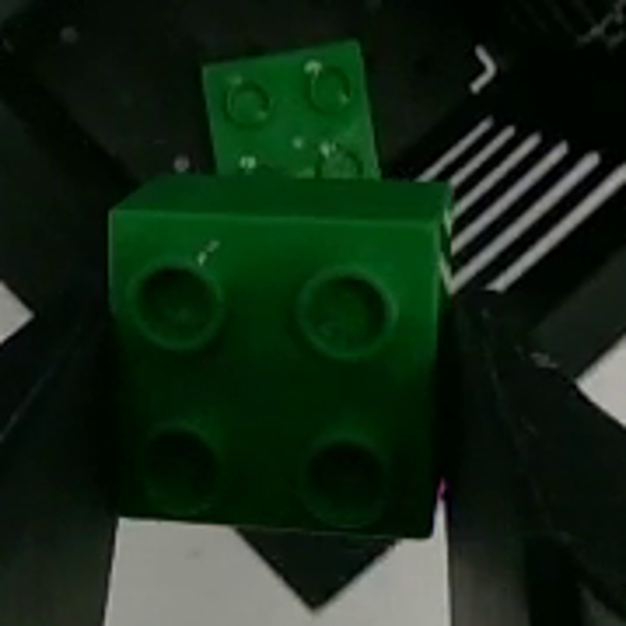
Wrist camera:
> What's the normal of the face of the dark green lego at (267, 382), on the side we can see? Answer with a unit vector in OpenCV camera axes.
x=-0.14, y=0.29, z=-0.95
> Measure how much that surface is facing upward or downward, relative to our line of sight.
Down by 20°
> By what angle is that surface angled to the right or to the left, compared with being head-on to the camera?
Left by 10°
